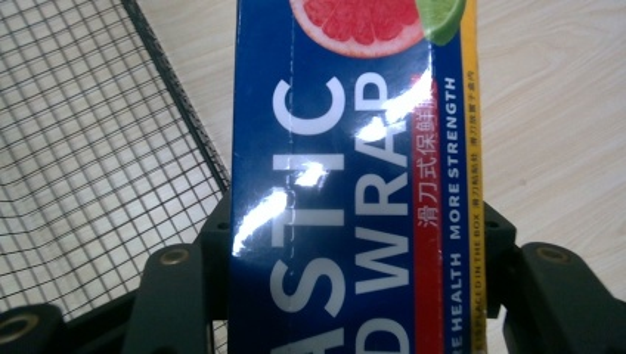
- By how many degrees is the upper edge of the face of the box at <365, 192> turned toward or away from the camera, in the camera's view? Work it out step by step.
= Normal (right, down, forward): (0.00, -0.07, -1.00)
Result: Away by 1°.
